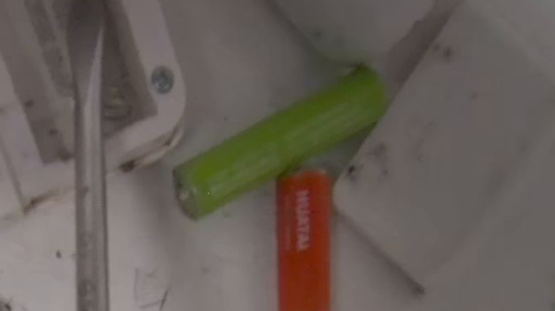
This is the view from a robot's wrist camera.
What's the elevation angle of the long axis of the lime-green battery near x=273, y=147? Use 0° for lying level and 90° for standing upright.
1 deg.

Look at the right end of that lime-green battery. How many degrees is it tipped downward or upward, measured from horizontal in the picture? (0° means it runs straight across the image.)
Up by 28 deg.

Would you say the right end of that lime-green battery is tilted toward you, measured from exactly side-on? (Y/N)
N

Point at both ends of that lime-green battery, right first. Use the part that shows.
x=386, y=87 and x=177, y=198

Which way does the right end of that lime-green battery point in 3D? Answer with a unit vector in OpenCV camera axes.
(0.80, -0.35, 0.48)

